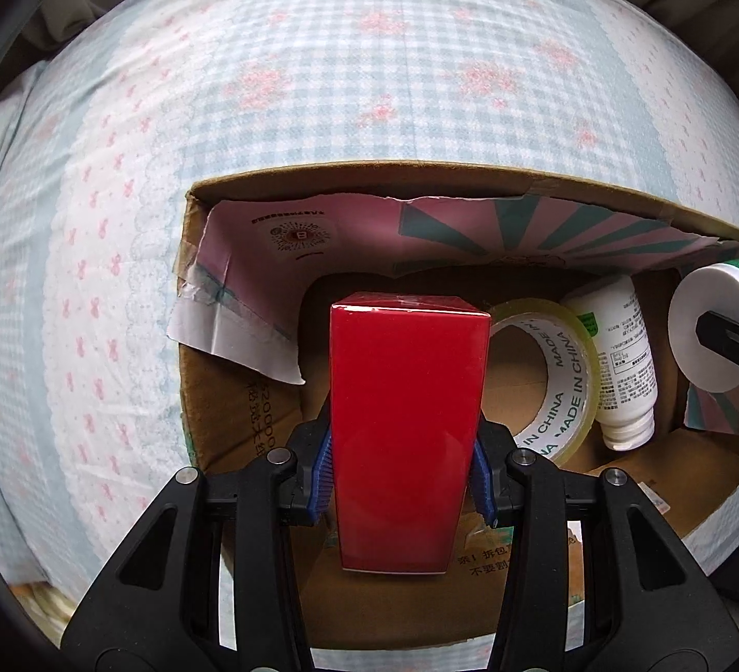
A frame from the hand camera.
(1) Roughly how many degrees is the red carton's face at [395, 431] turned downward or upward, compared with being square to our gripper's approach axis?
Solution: 7 degrees up.
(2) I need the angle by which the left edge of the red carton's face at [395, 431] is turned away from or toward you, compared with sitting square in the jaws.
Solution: 0 degrees.
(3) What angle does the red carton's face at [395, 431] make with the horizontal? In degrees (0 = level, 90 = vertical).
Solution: 12 degrees.
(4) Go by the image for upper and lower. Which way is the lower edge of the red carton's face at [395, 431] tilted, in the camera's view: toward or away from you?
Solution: Away.
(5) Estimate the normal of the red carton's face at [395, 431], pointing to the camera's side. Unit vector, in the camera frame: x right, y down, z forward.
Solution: [-0.09, 0.21, -0.97]
